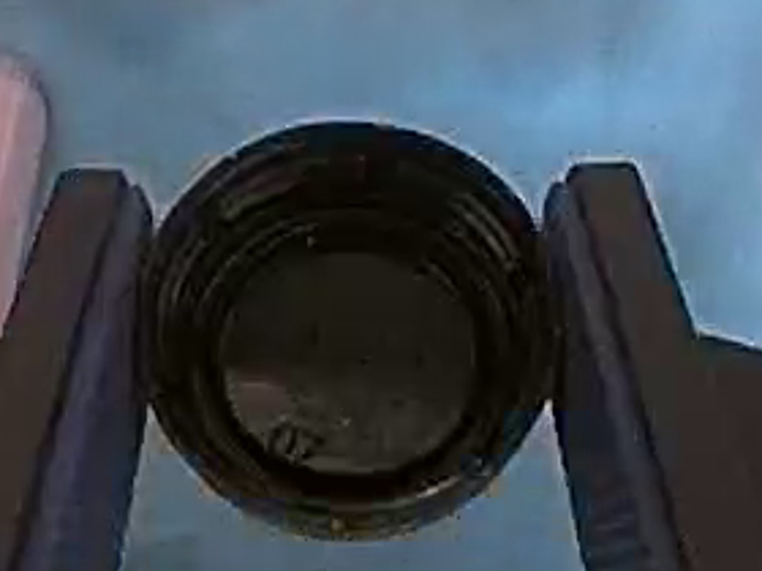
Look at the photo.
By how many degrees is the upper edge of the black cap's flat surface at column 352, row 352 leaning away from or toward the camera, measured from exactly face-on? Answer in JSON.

{"direction": "toward", "degrees": 2}

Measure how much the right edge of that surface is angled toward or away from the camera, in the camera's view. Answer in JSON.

{"direction": "toward", "degrees": 6}

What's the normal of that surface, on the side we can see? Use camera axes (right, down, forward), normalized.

x=-0.08, y=0.00, z=-1.00

